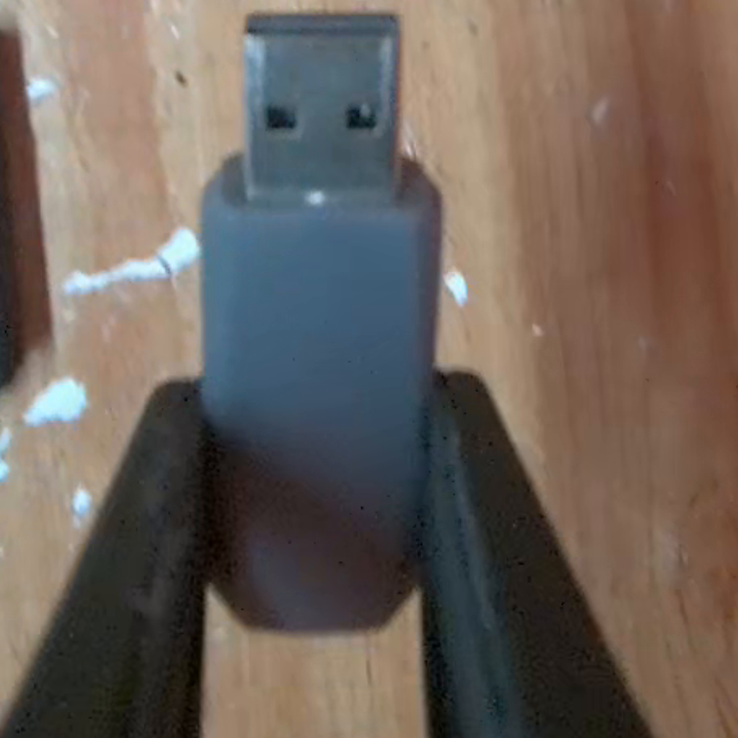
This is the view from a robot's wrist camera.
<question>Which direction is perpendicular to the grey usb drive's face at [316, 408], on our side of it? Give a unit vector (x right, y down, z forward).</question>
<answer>(0.08, 0.57, -0.81)</answer>
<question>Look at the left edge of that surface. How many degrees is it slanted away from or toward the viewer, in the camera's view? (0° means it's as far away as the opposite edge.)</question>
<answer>3 deg toward the viewer</answer>
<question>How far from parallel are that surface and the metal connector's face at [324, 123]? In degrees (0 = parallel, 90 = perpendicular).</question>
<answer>3 deg</answer>
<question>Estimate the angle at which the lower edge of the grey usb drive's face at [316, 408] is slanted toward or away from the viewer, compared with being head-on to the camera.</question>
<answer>37 deg away from the viewer</answer>
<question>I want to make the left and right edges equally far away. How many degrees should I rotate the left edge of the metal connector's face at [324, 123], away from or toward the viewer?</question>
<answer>Turn it 3 deg away from the viewer</answer>
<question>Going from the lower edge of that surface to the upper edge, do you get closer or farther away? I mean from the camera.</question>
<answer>Closer</answer>
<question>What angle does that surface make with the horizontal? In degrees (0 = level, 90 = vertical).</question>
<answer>7 deg</answer>
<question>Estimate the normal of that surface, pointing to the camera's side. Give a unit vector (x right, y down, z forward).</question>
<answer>(0.08, 0.53, -0.84)</answer>
